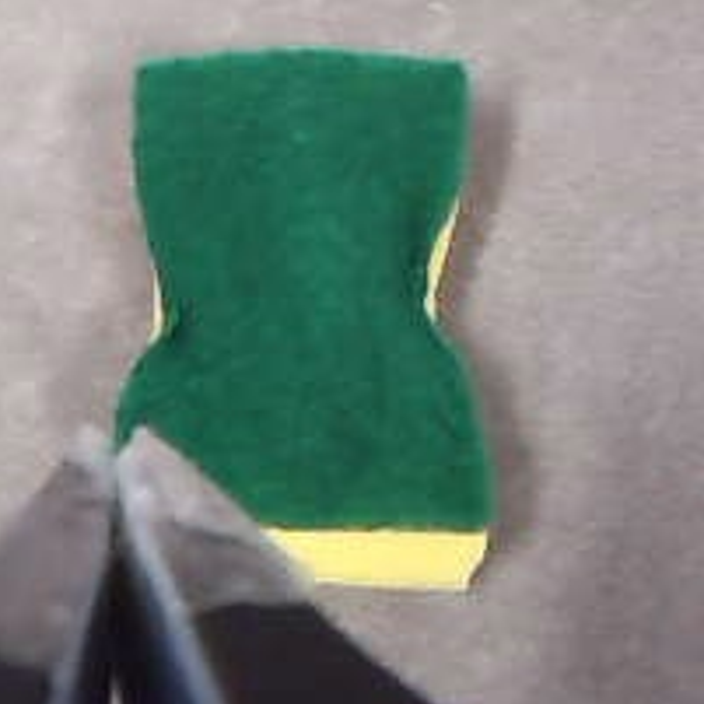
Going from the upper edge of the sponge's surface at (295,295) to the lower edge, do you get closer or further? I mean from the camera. Closer.
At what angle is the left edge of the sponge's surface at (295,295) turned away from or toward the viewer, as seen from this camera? 0 degrees.
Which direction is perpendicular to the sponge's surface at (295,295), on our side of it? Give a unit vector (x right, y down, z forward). [0.03, -0.39, -0.92]
